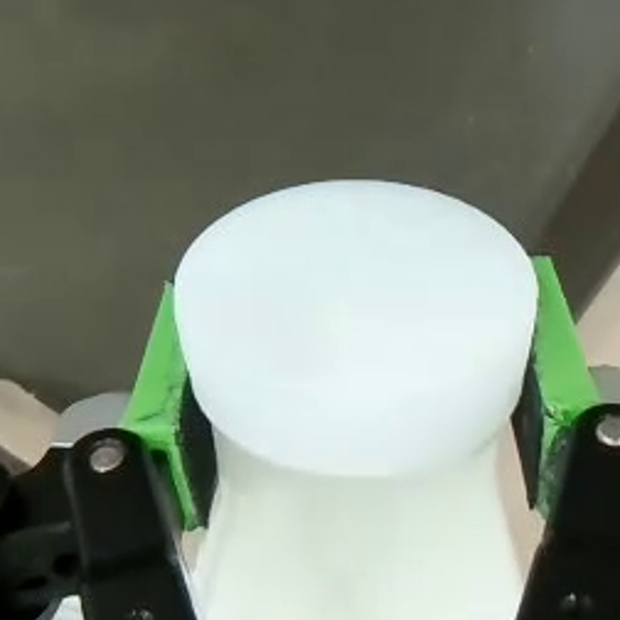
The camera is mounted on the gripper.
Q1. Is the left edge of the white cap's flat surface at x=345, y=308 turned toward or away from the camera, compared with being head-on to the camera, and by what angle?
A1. 1 degree away

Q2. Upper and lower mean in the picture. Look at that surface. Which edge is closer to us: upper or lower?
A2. lower

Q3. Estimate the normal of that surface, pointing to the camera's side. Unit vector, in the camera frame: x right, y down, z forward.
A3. x=-0.03, y=-0.72, z=-0.69

